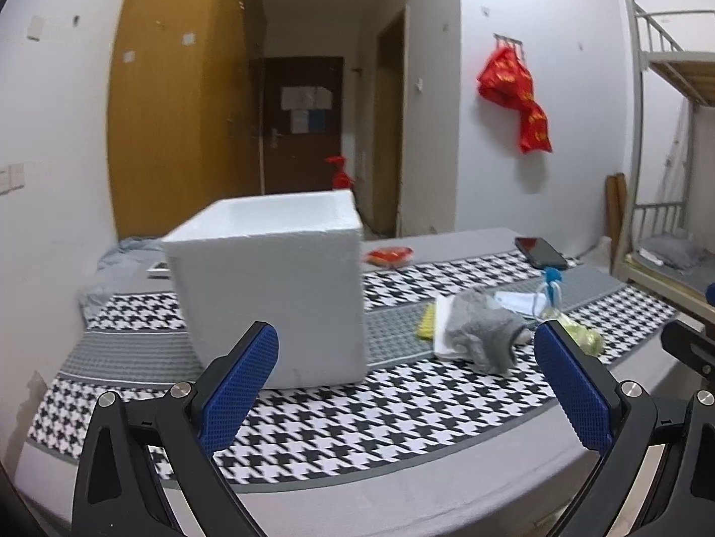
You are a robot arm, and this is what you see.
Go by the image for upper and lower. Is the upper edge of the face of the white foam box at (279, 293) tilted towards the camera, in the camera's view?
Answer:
yes
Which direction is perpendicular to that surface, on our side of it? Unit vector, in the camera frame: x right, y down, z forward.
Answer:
(0.12, 0.39, -0.91)
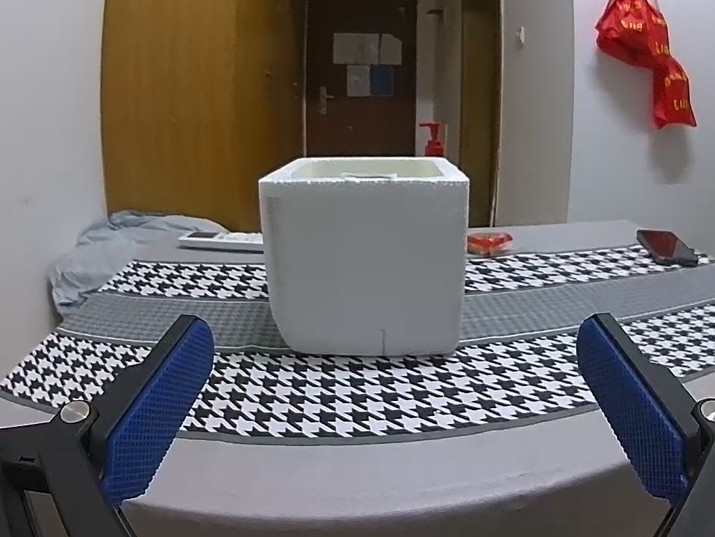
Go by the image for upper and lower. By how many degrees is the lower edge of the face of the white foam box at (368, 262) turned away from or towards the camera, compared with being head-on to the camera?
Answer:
away by 20°
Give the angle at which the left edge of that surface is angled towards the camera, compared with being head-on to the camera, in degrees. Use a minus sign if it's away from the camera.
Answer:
-2
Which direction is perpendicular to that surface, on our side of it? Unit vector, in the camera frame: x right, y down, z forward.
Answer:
(-0.06, 0.35, -0.93)
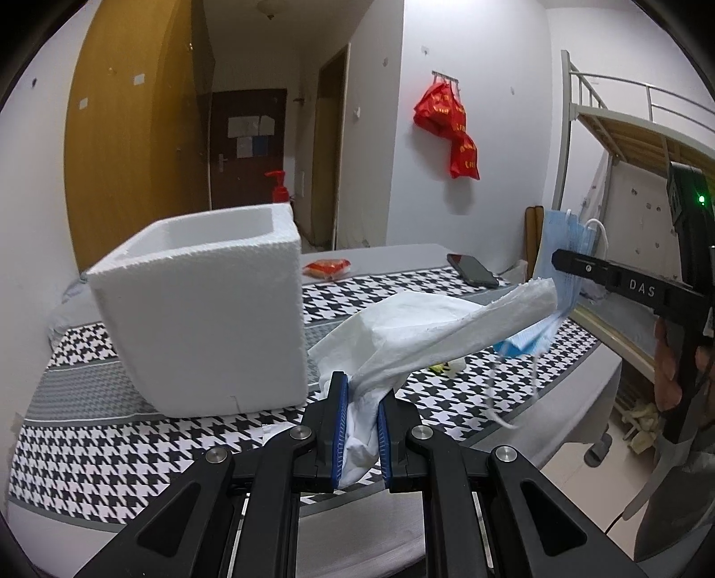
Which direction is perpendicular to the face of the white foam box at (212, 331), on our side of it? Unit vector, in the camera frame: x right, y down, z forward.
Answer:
(0.31, 0.44, -0.84)
